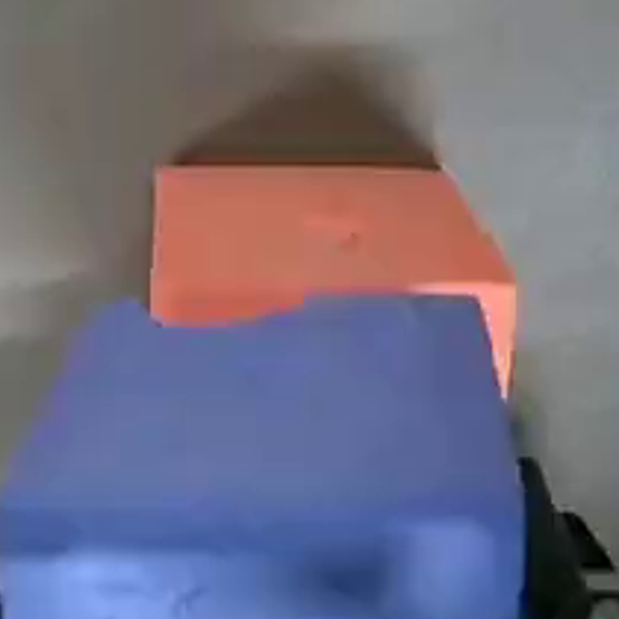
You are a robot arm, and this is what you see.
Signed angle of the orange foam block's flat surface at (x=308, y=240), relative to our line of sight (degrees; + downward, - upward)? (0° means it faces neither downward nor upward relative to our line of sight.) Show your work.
Normal (right, down, forward): [0.05, -0.93, -0.36]
Result: -73
